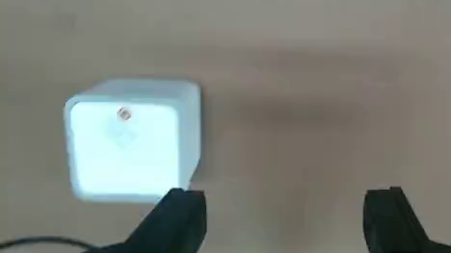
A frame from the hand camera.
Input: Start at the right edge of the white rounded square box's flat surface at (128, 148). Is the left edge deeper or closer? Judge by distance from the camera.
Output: Deeper.
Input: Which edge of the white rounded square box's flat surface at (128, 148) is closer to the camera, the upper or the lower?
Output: Upper.
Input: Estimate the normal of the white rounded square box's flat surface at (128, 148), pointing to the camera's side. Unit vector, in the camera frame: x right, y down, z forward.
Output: [-0.16, 0.37, -0.91]
